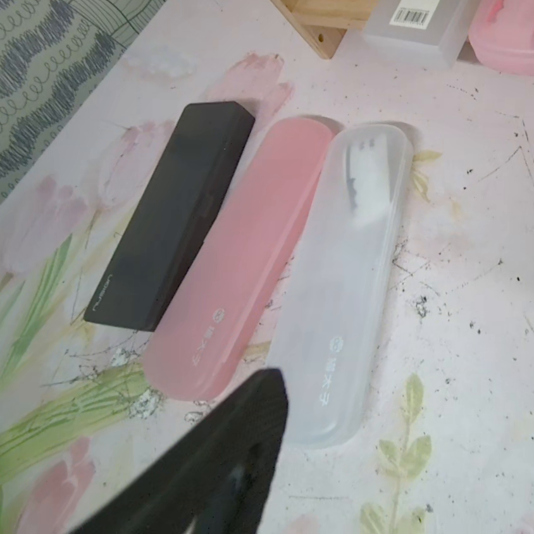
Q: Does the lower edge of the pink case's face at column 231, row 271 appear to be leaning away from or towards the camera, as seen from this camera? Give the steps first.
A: Normal (right, down, forward): [-0.60, -0.30, -0.74]
Result: towards the camera
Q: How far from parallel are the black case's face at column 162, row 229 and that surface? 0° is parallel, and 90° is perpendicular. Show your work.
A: Normal (right, down, forward): [-0.62, -0.28, -0.74]
Other normal: [-0.60, -0.30, -0.74]
Result: 1 deg
